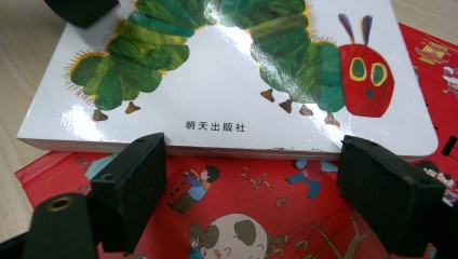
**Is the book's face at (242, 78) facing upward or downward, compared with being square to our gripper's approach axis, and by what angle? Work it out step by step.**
Normal (right, down, forward): x=0.02, y=-0.38, z=-0.92
Fingers: x=-0.01, y=-0.31, z=0.95
Result: Up by 40°

